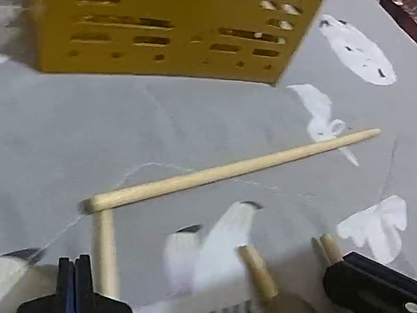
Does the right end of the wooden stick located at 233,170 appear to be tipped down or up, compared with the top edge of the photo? up
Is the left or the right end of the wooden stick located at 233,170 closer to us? the left end
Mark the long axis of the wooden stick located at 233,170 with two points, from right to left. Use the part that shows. 380,131 and 82,205
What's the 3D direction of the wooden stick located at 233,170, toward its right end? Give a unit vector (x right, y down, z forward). x=0.78, y=-0.16, z=0.60
